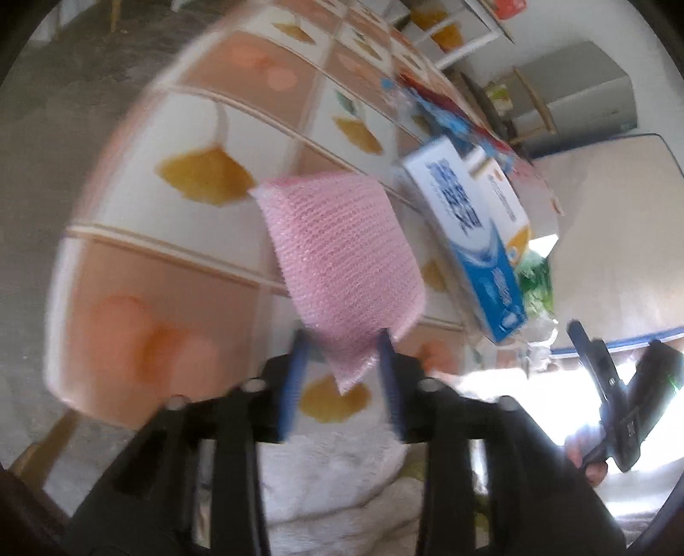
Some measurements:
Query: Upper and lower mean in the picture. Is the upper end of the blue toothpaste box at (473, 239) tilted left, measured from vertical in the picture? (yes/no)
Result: Yes
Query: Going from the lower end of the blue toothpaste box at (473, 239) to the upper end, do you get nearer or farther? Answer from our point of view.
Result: Nearer
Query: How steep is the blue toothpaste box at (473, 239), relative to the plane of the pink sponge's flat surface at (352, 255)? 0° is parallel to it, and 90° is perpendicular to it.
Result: 2°
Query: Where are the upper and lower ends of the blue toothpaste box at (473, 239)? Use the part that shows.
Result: (425, 145) and (507, 339)
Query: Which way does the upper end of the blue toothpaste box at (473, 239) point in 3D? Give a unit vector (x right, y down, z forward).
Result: [-0.52, -0.82, -0.24]
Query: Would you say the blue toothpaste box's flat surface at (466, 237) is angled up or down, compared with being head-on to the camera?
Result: Down
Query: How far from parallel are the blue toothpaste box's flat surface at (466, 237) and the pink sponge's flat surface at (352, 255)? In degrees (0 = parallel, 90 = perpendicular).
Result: 45°
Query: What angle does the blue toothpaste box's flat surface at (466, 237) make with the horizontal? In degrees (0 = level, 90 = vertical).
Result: 45°
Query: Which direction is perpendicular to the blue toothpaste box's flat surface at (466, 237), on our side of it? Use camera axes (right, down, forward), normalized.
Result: [0.01, 0.28, -0.96]
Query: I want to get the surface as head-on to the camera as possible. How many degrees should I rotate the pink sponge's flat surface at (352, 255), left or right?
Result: Turn it 40° left
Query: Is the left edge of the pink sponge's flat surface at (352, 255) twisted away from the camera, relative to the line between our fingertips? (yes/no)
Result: No
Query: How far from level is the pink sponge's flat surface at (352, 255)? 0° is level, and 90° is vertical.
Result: 1°
